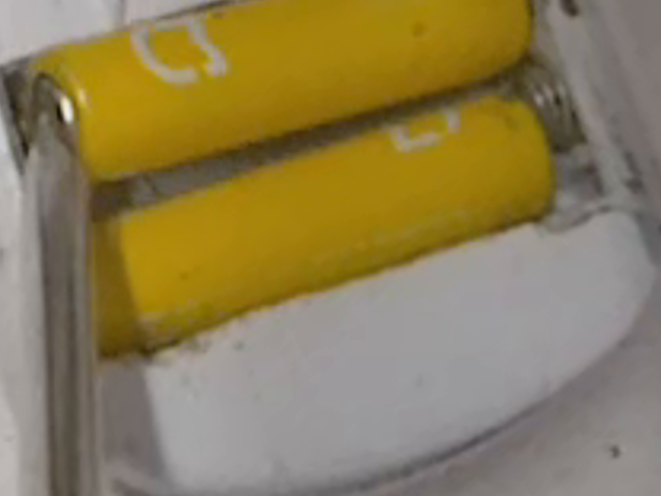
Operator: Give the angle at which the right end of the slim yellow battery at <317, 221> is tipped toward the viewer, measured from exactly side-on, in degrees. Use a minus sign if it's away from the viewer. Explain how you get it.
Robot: Ends: right <553, 142>; left <87, 299>
Axis, left to right (right, down, forward): (0.90, -0.30, 0.30)
Result: -18
